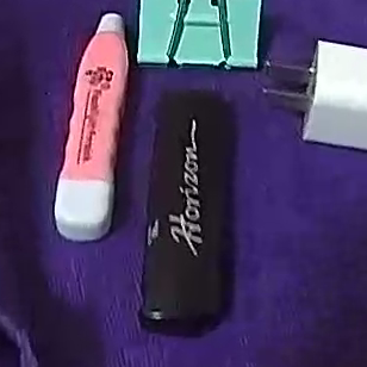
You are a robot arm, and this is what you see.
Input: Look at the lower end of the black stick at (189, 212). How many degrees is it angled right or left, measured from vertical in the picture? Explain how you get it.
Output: Ends: lower (184, 334); upper (196, 91)
Result: 3 degrees left
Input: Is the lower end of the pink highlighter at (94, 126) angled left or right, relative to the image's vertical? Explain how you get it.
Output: Ends: lower (79, 241); upper (112, 13)
Result: left
